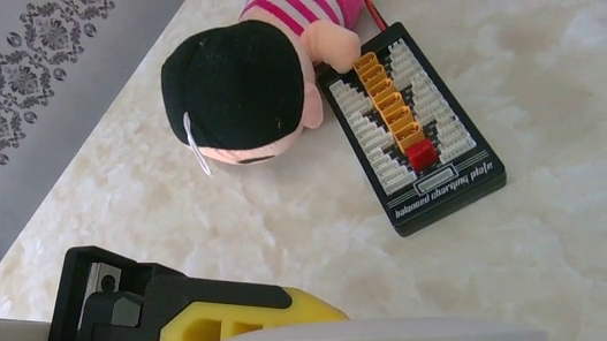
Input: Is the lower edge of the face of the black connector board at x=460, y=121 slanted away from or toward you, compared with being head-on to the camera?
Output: Toward.
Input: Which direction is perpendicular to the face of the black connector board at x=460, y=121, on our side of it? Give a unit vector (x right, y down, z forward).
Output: x=-0.42, y=-0.48, z=-0.77
